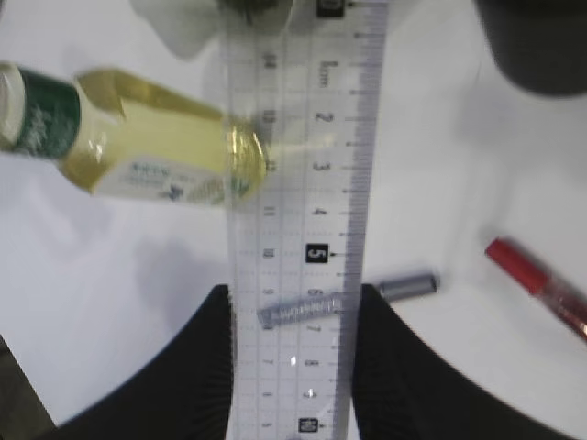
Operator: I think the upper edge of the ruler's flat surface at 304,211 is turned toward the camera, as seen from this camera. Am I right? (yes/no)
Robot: Yes.
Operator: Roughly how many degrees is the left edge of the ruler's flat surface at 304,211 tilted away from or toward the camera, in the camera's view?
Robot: 0 deg.
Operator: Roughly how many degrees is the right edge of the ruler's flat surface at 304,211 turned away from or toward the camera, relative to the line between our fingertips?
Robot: Toward the camera by 2 deg.
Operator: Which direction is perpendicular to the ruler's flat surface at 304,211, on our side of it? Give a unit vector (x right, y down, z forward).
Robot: (-0.02, 0.42, -0.91)
